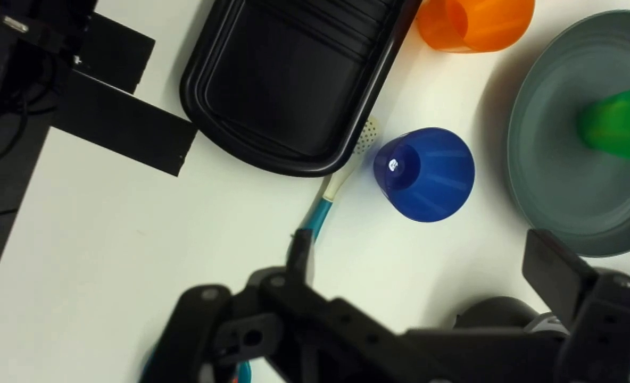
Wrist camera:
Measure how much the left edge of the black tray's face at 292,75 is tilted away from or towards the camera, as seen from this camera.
towards the camera by 7°
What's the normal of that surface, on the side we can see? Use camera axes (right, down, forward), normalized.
x=0.17, y=0.15, z=-0.97
